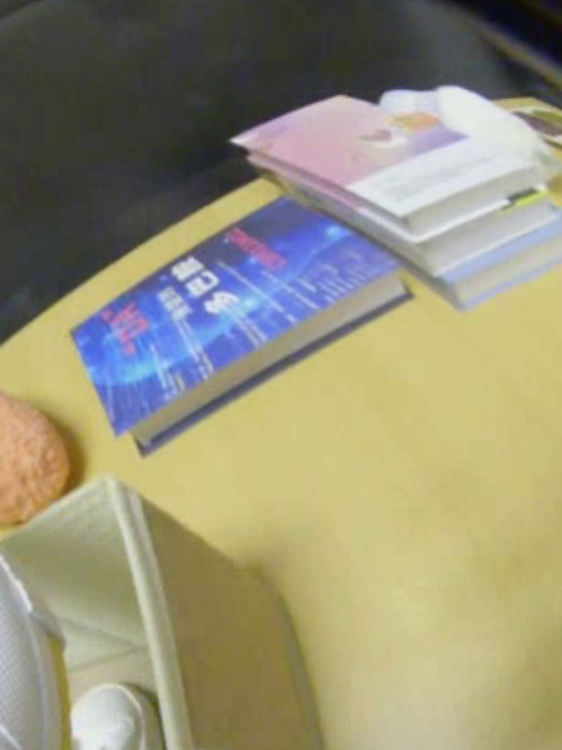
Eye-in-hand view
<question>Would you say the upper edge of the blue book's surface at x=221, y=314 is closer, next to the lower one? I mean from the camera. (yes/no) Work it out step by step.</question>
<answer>Normal (right, down, forward): x=-0.37, y=-0.57, z=-0.73
Result: no</answer>
